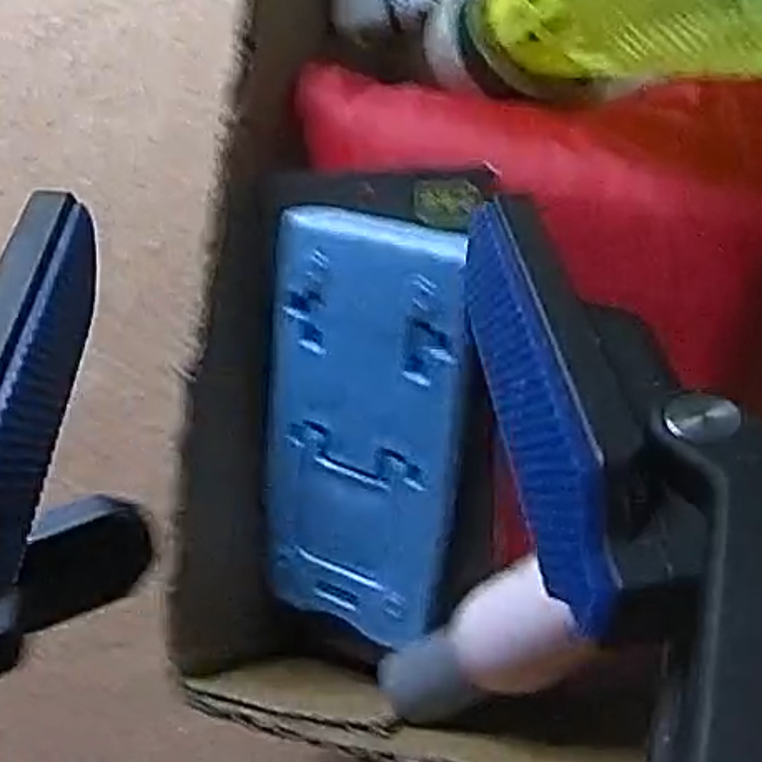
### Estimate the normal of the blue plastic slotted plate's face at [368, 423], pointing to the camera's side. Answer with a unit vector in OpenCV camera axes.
x=-0.58, y=0.19, z=-0.79

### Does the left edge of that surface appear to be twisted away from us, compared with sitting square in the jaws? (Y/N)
Y

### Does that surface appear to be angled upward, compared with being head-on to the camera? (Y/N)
N

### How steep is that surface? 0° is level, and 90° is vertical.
25 degrees.

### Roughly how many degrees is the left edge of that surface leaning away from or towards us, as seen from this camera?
Away from us by 37 degrees.

